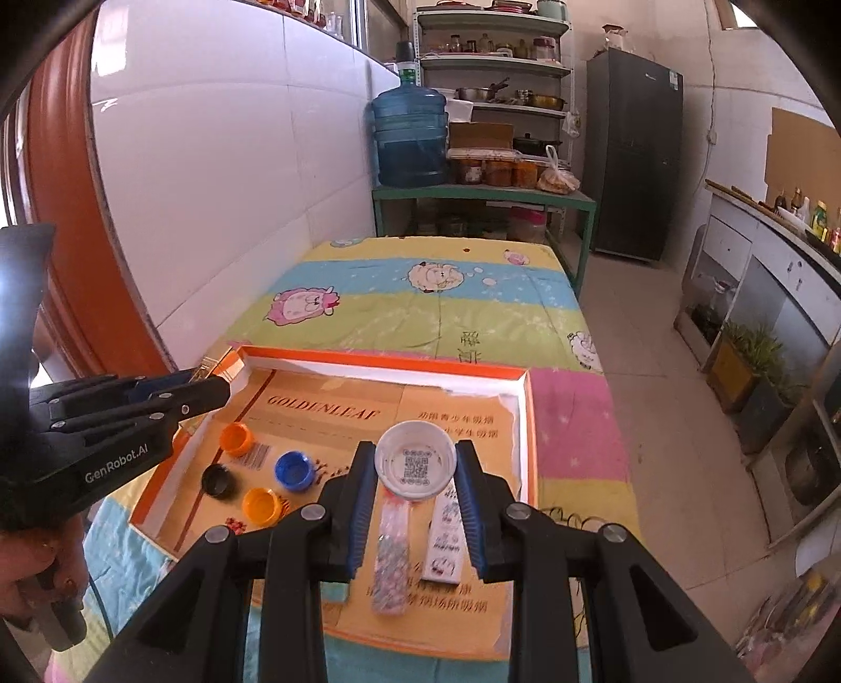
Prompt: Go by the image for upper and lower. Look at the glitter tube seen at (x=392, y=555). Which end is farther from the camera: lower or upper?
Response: Upper

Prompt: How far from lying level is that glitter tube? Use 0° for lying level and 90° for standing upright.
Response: 1°

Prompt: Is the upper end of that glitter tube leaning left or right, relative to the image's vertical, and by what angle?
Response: 3° right

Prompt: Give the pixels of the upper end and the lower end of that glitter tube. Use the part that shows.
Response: (x=394, y=495) and (x=389, y=615)

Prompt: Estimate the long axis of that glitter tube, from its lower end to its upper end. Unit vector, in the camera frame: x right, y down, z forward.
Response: [0.00, -0.62, 0.78]

